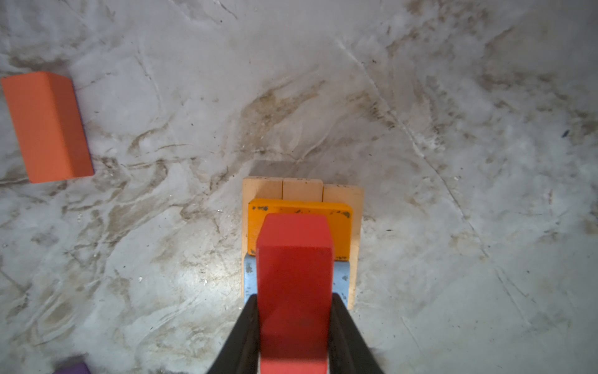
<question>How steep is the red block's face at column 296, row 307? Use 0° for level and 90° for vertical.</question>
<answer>3 deg</answer>
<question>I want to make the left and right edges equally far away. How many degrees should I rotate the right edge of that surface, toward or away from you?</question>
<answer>turn it toward me by 1 deg</answer>
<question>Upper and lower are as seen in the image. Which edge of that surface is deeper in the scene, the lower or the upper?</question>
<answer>lower</answer>
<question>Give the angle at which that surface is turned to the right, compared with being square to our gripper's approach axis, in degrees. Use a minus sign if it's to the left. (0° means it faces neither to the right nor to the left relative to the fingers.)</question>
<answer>0</answer>
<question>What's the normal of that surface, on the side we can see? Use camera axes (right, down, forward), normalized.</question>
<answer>[0.03, 0.19, -0.98]</answer>
